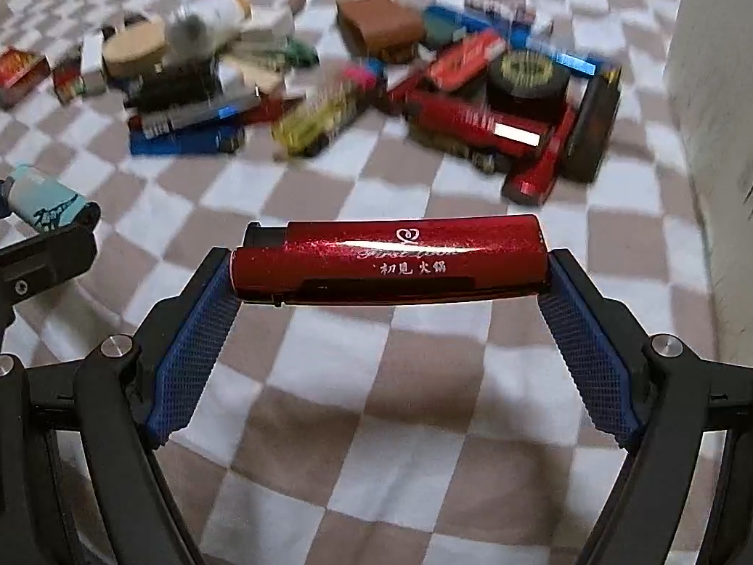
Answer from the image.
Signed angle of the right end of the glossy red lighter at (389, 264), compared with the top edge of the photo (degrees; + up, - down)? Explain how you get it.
Ends: right (547, 255); left (231, 263)
Result: 1
